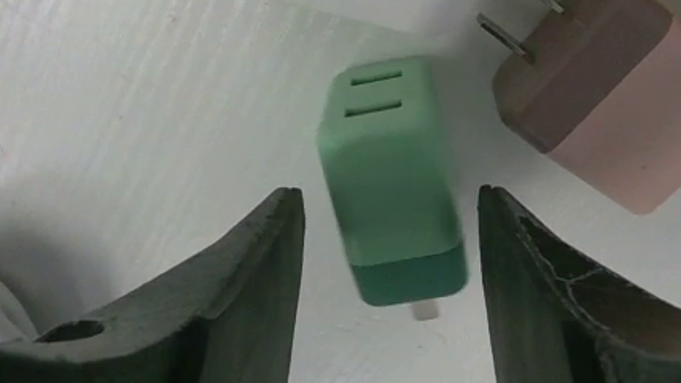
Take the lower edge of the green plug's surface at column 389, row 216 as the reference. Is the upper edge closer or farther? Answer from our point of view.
closer
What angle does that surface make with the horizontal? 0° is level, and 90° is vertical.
4°
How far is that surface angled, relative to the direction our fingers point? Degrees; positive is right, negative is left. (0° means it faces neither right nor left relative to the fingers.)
-2
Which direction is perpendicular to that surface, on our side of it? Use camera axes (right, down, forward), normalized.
(-0.11, 0.46, -0.88)
